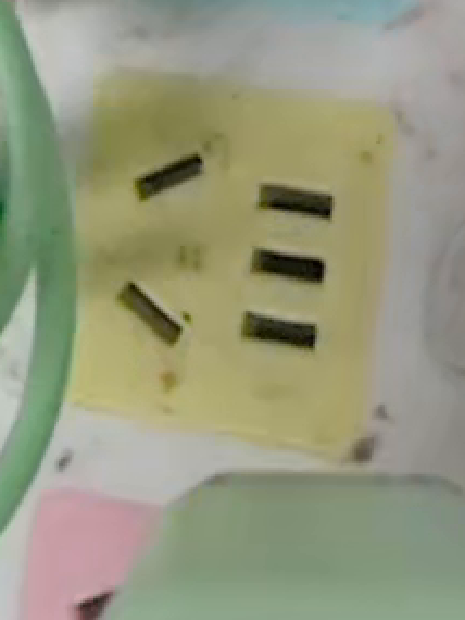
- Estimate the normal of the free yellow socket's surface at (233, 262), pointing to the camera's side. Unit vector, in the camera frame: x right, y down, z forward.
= (-0.29, 0.07, -0.96)
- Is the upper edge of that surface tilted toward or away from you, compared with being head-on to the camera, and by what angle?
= Toward me by 3 degrees.
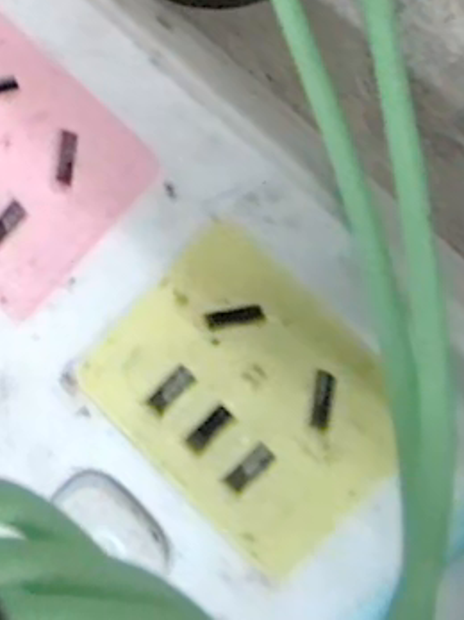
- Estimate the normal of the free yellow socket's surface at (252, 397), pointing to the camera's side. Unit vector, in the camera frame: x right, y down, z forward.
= (-0.03, 0.38, -0.93)
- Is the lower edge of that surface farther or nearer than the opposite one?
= Farther.
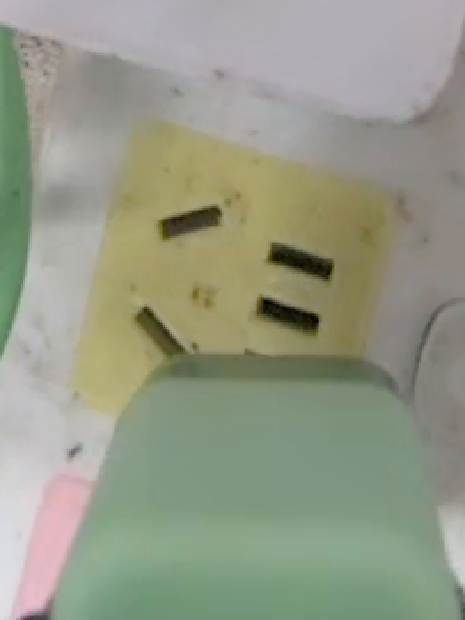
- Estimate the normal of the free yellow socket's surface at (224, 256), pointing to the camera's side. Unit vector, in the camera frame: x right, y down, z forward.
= (-0.19, 0.20, -0.96)
